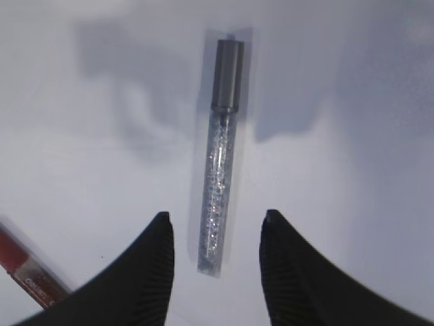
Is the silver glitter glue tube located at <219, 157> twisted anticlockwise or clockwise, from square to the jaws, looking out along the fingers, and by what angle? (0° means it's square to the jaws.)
5 deg clockwise
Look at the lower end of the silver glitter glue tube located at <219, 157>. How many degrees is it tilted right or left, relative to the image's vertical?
6 deg left
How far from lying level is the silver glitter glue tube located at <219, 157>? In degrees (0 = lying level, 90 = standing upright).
3 deg
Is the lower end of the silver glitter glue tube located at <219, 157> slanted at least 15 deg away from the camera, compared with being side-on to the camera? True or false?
true
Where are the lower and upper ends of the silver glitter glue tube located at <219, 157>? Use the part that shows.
<207, 276> and <230, 40>
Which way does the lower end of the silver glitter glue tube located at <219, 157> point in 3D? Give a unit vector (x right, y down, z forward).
[-0.09, 0.90, 0.42]
